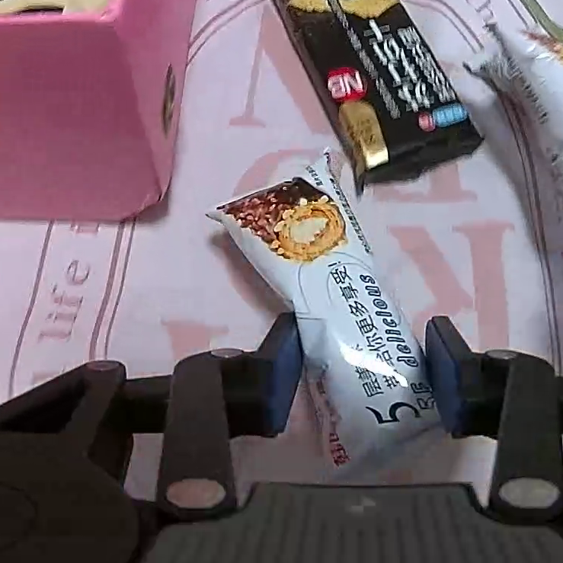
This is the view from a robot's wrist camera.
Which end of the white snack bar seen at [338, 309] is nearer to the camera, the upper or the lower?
lower
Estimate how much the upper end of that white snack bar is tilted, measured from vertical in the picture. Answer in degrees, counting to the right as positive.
-24
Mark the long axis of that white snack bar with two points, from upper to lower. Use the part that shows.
[278, 172] and [400, 444]
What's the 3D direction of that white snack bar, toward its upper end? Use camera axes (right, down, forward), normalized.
(-0.35, -0.87, 0.35)
